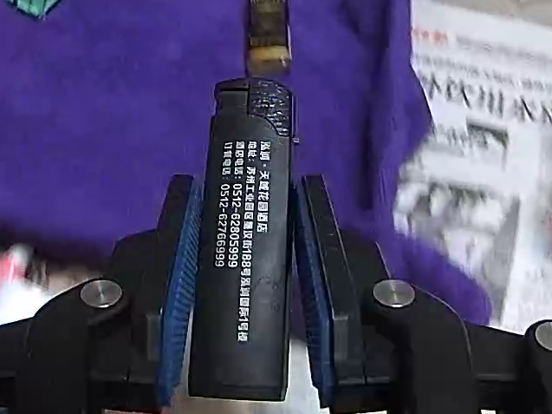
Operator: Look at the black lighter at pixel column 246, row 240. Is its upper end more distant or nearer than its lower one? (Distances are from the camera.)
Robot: more distant
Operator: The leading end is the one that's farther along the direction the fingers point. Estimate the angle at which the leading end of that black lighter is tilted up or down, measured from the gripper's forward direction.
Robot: up by 38 degrees
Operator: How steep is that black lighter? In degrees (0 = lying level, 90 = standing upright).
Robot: 5 degrees
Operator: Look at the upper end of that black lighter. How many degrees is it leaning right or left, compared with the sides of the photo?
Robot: right by 4 degrees
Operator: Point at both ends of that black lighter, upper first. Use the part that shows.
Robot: column 256, row 78 and column 236, row 401
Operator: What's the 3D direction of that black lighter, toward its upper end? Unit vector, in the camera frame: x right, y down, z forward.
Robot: (0.03, -0.93, 0.35)
